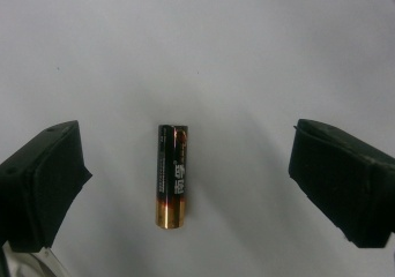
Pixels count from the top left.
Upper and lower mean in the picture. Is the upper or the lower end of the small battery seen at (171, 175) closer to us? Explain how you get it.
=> Ends: upper (172, 125); lower (170, 228)
Axis, lower to upper (right, down, forward): x=0.03, y=-1.00, z=-0.09
Result: The upper end
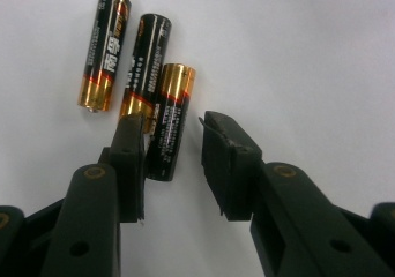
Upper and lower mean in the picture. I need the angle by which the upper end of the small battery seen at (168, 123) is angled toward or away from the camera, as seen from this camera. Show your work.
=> Ends: upper (179, 64); lower (157, 180)
Axis, lower to upper (right, down, forward): x=0.20, y=-0.98, z=-0.05
Result: 1° toward the camera
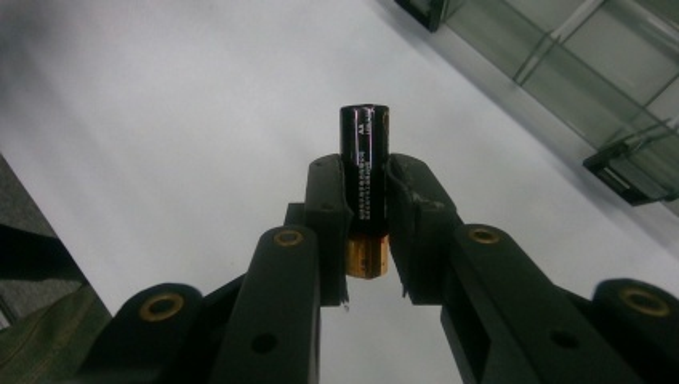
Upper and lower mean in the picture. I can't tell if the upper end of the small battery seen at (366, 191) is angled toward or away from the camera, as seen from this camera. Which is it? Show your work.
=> Ends: upper (362, 105); lower (371, 277)
Axis, lower to upper (right, down, forward): x=-0.07, y=-0.96, z=-0.26
Result: Toward the camera
